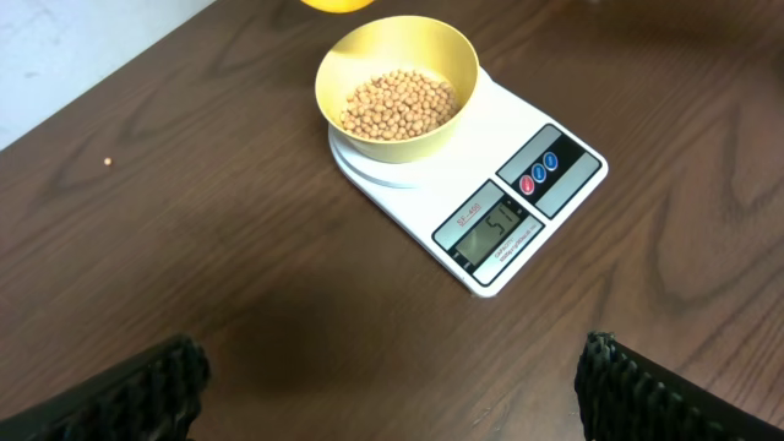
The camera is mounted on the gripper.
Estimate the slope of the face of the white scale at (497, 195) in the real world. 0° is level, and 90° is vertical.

7 degrees

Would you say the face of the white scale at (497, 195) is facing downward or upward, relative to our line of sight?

up

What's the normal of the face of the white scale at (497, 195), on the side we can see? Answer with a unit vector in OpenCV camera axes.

[-0.04, -0.36, -0.93]

